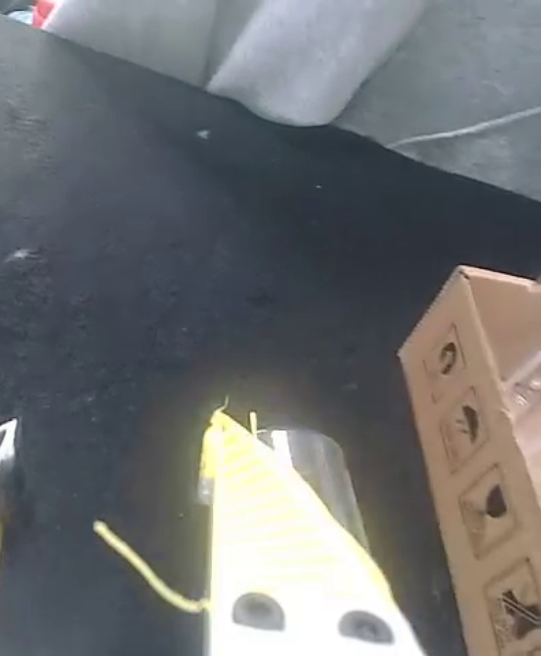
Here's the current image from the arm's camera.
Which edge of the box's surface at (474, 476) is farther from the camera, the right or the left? left
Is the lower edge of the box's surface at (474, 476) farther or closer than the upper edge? closer
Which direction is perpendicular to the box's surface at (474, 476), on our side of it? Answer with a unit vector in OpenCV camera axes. x=-0.95, y=-0.21, z=-0.22
